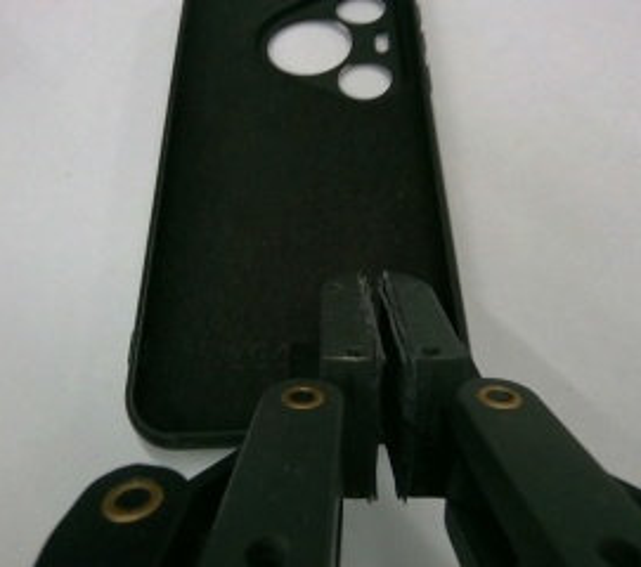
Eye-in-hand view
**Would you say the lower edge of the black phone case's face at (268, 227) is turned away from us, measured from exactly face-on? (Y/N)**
N

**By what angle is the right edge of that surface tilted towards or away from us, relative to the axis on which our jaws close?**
2° towards us

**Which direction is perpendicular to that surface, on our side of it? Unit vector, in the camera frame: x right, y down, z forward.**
x=-0.04, y=-0.44, z=-0.89

